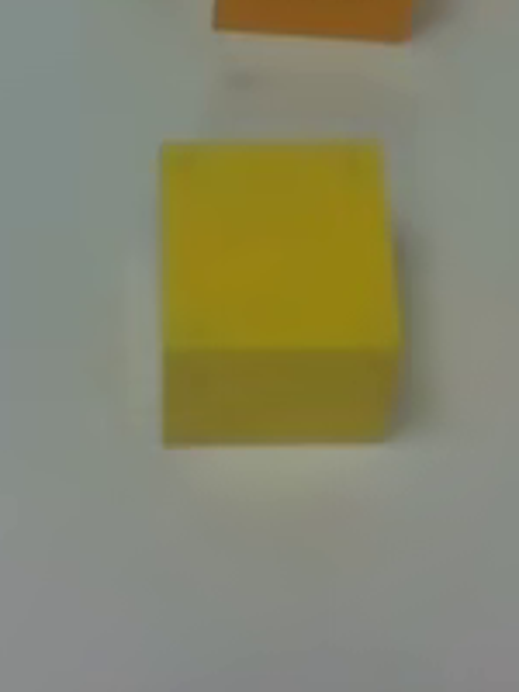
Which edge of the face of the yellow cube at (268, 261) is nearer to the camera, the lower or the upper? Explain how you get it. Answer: Normal (right, down, forward): [0.04, -0.46, -0.89]
Result: lower
